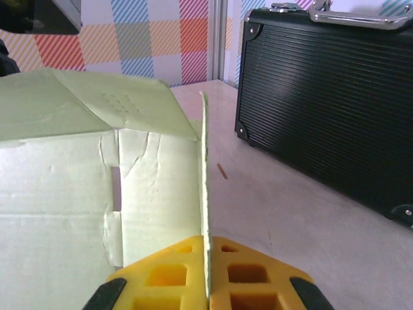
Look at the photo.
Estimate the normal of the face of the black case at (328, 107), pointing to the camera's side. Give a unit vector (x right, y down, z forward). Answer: [-0.75, 0.41, -0.52]
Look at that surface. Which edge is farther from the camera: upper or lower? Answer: the lower edge
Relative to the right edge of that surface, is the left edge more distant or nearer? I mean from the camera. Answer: more distant
